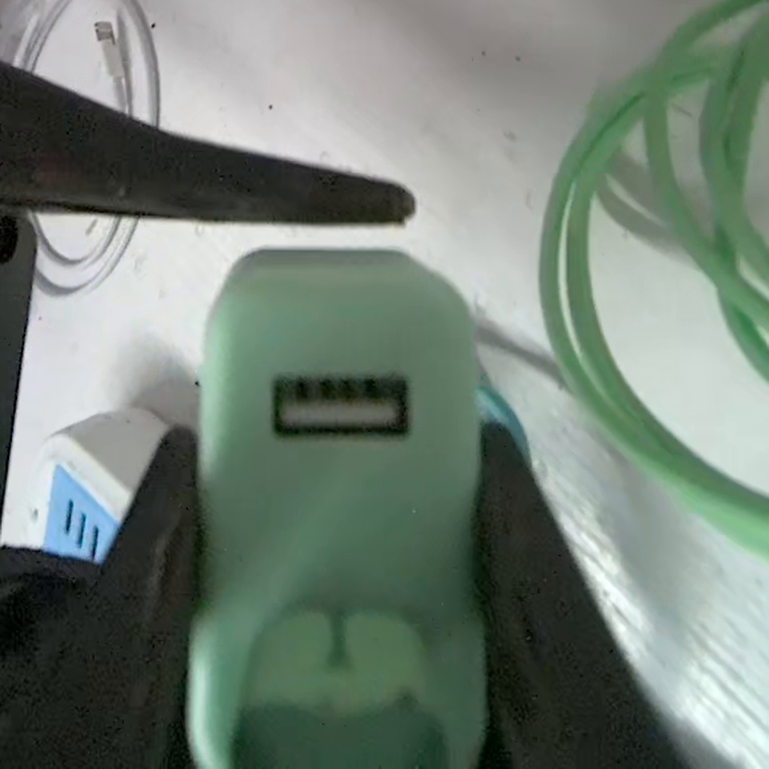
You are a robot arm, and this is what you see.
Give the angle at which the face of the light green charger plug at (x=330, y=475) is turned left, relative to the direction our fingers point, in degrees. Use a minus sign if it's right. -2
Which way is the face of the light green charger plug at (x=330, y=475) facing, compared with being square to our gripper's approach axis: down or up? up
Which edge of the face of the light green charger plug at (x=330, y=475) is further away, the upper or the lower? lower
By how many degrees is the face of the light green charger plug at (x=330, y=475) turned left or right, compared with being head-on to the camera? right by 2 deg
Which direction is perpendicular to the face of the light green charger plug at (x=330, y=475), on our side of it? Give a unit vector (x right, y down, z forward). [0.09, 0.17, -0.98]
